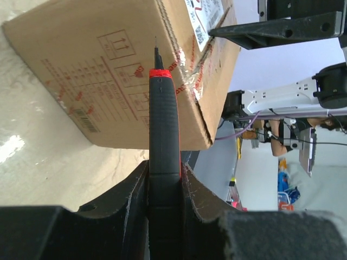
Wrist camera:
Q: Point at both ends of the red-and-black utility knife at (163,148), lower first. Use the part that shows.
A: (166,259) and (161,45)
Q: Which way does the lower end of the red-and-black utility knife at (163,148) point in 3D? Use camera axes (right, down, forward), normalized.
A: (0.03, 0.97, -0.24)
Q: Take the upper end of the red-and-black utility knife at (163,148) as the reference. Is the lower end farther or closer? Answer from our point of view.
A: closer
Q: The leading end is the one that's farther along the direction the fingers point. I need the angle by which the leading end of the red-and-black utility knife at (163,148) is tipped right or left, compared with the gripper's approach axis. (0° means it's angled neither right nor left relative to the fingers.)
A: left by 2°
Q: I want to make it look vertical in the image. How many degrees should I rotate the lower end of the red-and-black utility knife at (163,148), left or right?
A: turn it left by 1°
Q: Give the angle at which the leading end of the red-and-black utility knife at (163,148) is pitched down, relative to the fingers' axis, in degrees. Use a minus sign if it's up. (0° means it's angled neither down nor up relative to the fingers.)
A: -28
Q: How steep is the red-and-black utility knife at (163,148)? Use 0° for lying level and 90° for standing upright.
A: 6°
